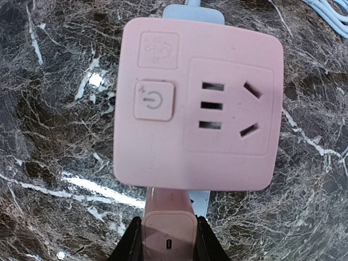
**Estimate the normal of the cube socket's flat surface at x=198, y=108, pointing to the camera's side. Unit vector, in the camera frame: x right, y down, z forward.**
[0.02, 0.13, -0.99]

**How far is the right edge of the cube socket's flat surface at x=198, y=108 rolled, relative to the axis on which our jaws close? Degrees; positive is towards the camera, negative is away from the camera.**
0

